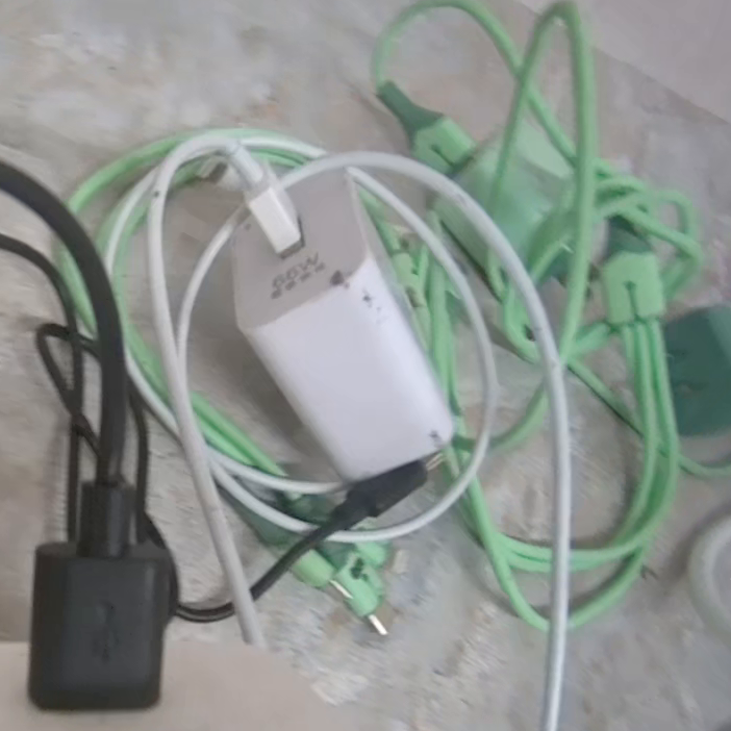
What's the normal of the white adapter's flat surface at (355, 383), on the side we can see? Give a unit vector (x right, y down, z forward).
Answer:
[0.16, 0.45, -0.88]
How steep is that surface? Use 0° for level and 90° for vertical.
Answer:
65 degrees.
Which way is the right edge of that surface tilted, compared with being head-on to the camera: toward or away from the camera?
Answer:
Away.
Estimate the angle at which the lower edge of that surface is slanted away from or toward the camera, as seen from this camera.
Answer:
28 degrees away.
